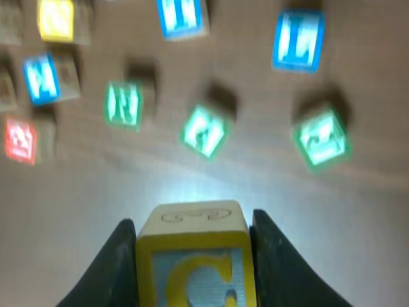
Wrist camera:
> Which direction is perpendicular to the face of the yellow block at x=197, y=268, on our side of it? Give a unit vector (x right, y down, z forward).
(0.00, 0.12, -0.99)
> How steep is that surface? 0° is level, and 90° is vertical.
14°
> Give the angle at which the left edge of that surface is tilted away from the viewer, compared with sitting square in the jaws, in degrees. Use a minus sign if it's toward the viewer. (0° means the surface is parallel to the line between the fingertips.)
3
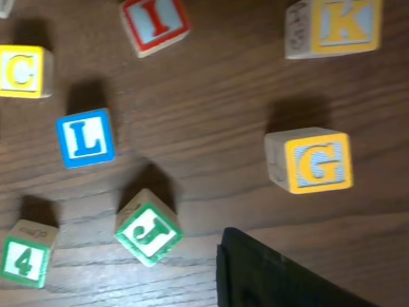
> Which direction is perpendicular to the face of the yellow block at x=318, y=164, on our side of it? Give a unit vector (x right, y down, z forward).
(0.18, 0.17, -0.97)
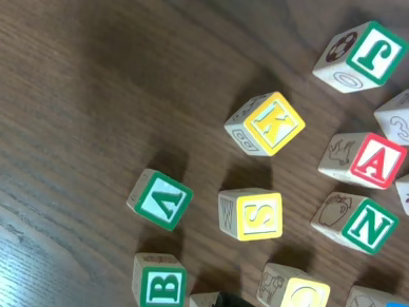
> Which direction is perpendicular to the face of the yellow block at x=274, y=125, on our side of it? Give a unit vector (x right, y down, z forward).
(0.35, 0.02, -0.94)
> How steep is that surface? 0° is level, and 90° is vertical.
0°
